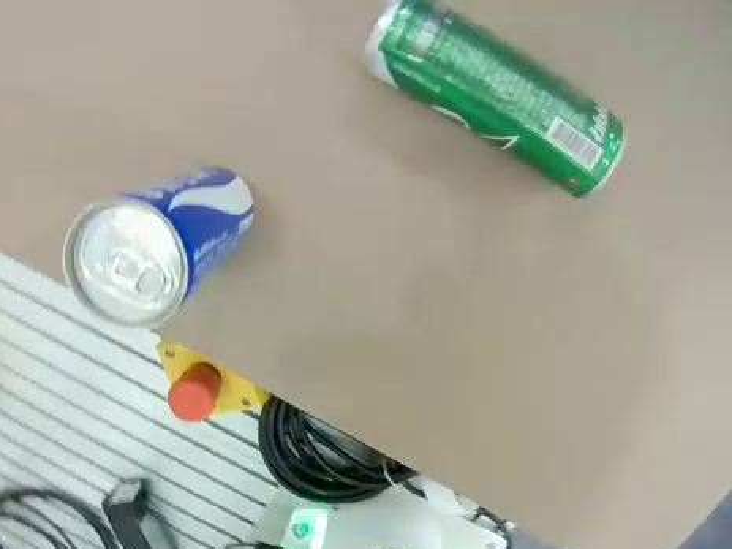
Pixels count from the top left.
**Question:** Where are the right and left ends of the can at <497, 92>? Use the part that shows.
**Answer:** <613, 169> and <374, 27>

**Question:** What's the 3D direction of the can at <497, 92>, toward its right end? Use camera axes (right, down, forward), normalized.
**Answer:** x=0.88, y=0.45, z=0.12

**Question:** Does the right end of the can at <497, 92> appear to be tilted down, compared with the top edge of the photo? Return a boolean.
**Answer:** True

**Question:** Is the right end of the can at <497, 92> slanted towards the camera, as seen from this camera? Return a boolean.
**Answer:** False

